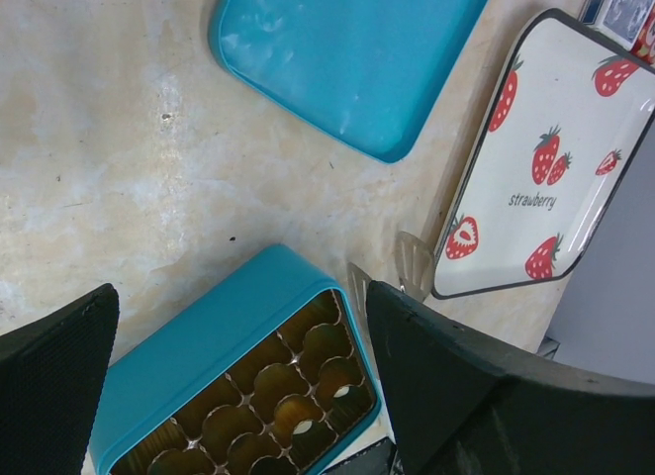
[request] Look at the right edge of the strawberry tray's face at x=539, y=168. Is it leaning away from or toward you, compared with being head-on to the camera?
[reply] away
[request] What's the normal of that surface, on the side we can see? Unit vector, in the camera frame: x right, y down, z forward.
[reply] x=0.64, y=0.39, z=-0.66
